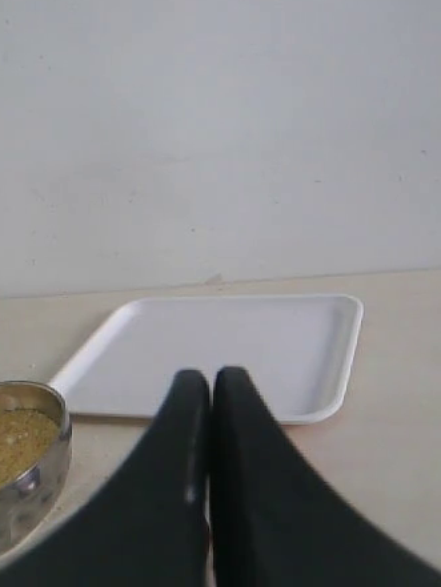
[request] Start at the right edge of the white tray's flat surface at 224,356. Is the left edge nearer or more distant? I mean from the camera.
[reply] more distant
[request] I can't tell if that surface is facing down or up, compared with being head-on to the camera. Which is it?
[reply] up
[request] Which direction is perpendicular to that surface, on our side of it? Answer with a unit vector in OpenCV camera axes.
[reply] (-0.18, -0.89, -0.42)
